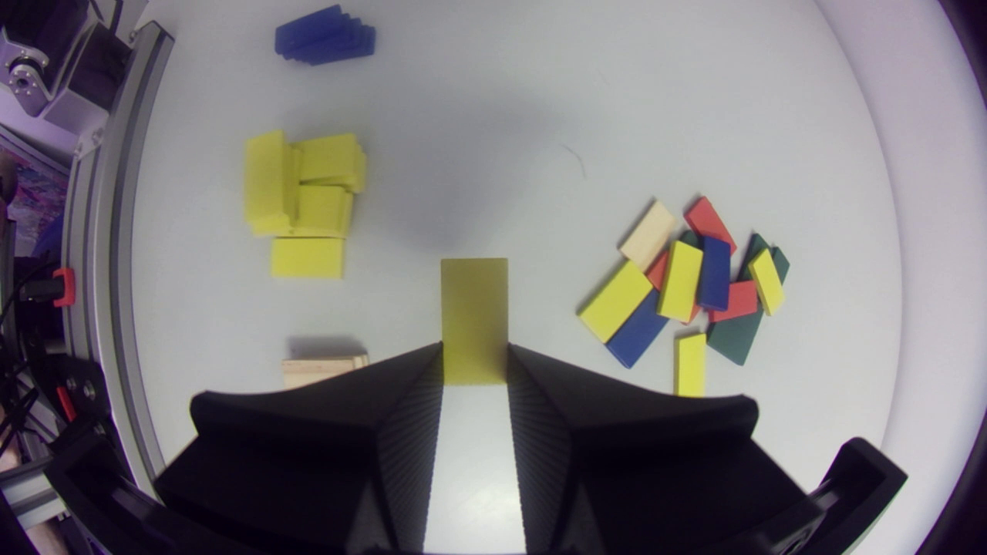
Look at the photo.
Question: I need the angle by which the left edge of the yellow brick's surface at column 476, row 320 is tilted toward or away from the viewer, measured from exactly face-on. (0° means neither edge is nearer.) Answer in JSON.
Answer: {"direction": "toward", "degrees": 1}

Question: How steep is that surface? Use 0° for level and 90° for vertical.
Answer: 6°

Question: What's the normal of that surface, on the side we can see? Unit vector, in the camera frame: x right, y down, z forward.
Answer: (0.07, 0.07, -1.00)

